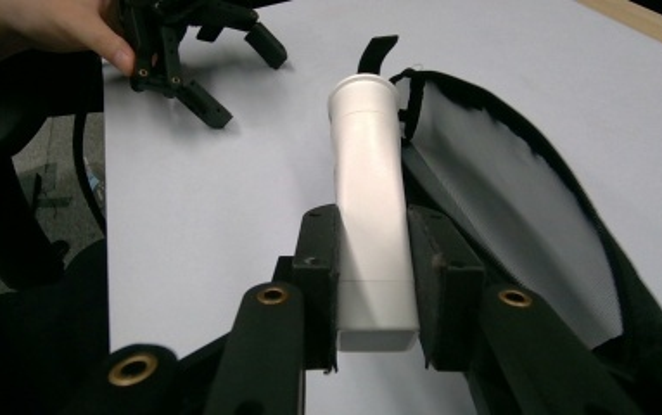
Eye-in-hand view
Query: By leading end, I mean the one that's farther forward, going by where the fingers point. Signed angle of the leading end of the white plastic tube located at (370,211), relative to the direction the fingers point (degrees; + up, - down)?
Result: 40
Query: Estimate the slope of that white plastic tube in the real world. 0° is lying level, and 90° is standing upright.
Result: 7°.
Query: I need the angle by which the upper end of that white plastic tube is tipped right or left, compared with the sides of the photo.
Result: Left by 3°.
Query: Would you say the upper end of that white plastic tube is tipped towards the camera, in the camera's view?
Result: No.
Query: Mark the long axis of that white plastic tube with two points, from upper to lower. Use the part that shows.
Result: (362,74) and (378,350)
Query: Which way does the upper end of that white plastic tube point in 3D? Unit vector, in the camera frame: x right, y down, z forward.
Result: [0.00, -0.85, 0.53]
